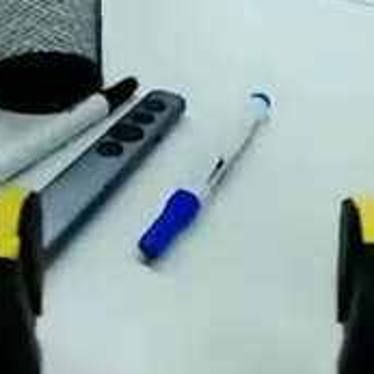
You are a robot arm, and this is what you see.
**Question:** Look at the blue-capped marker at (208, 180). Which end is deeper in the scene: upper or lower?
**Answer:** the upper end

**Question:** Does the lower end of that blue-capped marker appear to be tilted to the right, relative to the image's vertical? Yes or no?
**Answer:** no

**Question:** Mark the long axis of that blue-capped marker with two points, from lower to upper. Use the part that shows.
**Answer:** (141, 257) and (271, 99)

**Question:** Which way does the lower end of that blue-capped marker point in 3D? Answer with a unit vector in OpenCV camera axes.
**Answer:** (-0.47, 0.55, -0.69)

